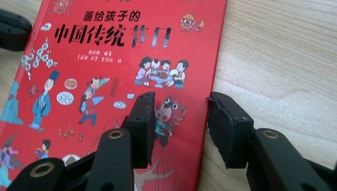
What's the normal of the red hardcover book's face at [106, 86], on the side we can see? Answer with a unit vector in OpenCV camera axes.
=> (-0.23, -0.20, -0.95)
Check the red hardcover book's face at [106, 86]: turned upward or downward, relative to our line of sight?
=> upward
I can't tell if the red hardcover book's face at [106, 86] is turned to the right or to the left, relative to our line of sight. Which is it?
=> to the left
